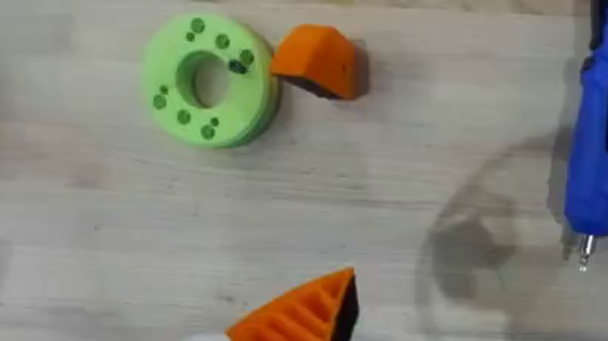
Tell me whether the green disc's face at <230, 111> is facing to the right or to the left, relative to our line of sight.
To the left
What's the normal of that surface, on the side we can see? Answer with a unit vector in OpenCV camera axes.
x=-0.37, y=-0.01, z=-0.93
